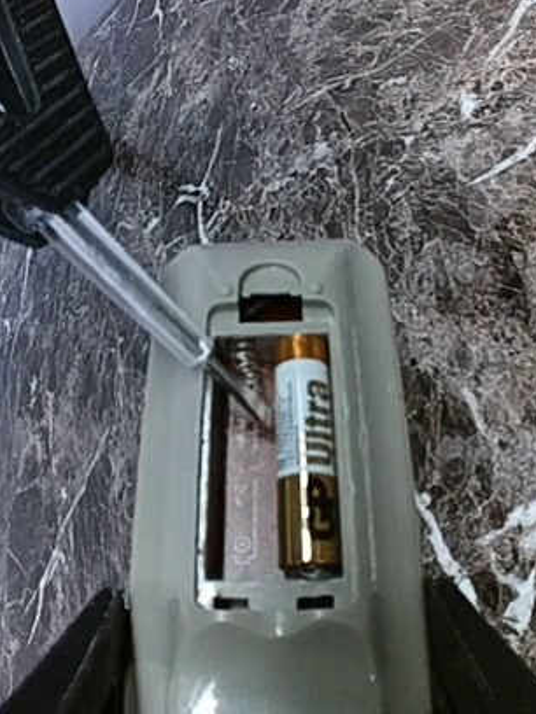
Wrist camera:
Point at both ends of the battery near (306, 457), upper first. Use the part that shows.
(300, 334) and (310, 579)
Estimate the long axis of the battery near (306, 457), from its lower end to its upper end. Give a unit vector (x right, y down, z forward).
(-0.01, -0.86, 0.50)
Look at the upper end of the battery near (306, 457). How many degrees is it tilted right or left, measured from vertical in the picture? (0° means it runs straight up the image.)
2 degrees left.
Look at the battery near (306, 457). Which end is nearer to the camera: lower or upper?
The lower end.
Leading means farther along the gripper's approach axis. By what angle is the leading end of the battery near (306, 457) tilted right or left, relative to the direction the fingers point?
0 degrees.
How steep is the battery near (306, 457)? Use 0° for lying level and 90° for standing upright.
7 degrees.
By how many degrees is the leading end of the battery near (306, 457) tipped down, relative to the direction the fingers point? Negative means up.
-30
